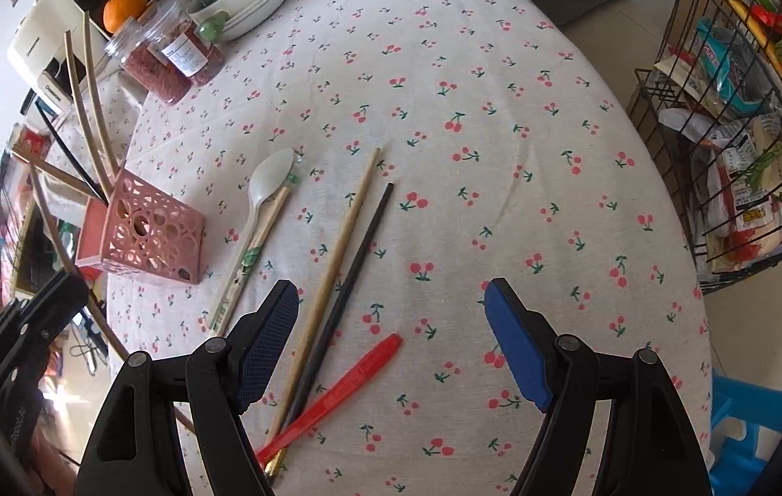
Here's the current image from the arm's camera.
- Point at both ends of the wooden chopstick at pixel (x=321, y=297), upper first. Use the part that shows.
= (x=379, y=148) and (x=272, y=445)
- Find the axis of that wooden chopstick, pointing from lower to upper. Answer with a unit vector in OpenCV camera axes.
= [0.33, -0.93, 0.13]
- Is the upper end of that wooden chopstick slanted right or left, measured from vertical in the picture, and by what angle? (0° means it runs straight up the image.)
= 20 deg right
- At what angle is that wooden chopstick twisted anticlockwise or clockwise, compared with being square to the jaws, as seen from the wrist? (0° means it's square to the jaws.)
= 22 deg clockwise
